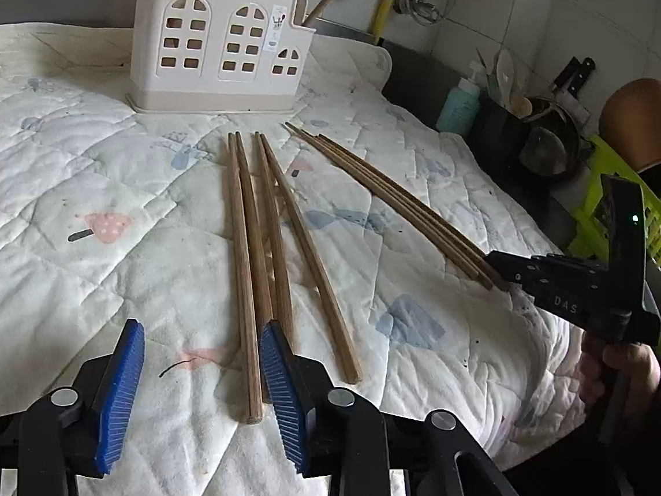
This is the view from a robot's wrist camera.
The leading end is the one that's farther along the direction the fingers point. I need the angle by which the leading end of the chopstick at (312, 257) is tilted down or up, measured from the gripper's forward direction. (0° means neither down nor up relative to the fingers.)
28° up

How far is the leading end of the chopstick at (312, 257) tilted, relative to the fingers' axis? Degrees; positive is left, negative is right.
5

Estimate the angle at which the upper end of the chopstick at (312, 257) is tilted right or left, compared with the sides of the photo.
21° left

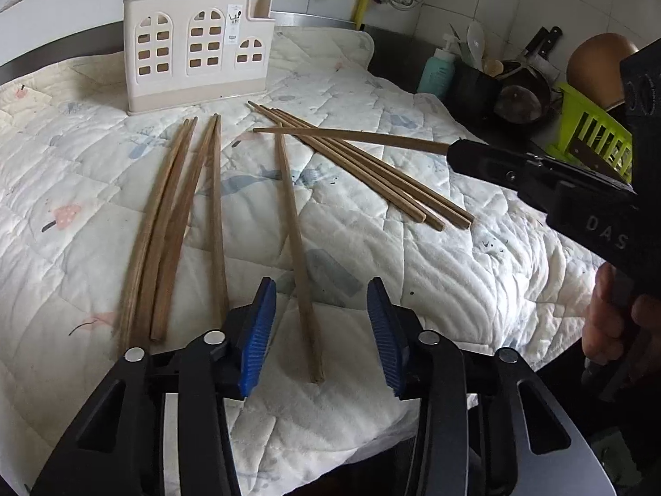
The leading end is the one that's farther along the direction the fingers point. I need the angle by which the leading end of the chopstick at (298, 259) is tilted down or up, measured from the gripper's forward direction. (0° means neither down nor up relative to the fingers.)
30° up

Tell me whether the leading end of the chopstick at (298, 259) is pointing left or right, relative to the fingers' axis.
left

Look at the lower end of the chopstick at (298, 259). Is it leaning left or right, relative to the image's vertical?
right

